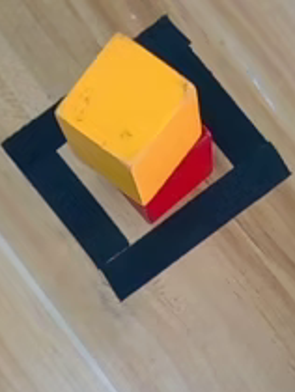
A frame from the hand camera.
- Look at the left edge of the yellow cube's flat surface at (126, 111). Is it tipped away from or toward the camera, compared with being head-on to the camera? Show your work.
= Normal (right, down, forward): x=-0.13, y=-0.37, z=-0.92
Result: away from the camera
